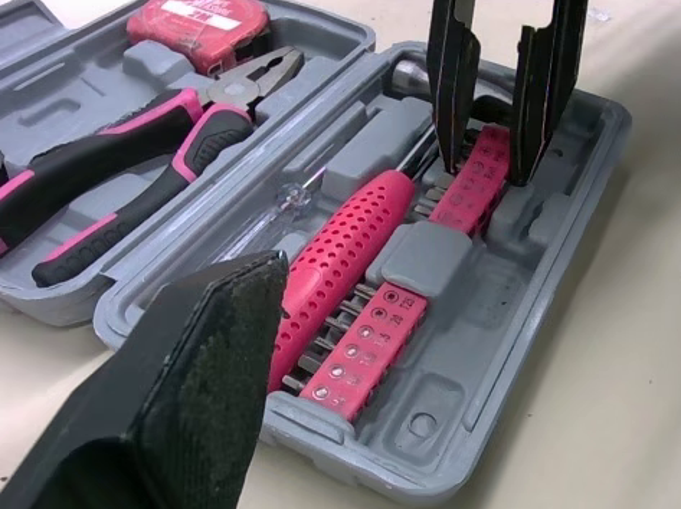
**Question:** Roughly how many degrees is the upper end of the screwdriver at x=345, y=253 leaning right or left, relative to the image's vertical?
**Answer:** 36 deg right.

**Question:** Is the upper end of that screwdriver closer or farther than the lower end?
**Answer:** Farther.

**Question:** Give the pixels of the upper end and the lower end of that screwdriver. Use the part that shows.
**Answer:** x=435, y=129 and x=253, y=381

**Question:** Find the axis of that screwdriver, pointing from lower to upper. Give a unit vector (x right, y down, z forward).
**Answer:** [0.47, -0.66, 0.59]

